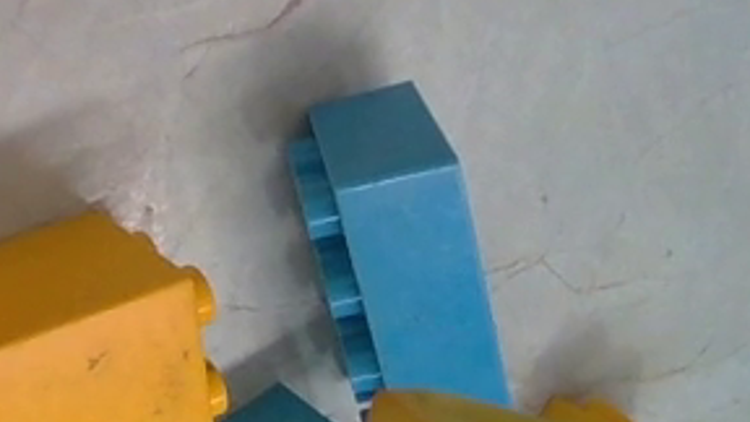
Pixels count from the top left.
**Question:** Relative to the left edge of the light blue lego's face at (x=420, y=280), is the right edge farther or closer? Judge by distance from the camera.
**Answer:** Farther.

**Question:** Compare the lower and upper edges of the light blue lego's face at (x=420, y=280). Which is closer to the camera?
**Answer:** Upper.

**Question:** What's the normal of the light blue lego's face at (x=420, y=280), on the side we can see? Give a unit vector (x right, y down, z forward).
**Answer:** (0.21, 0.48, -0.85)

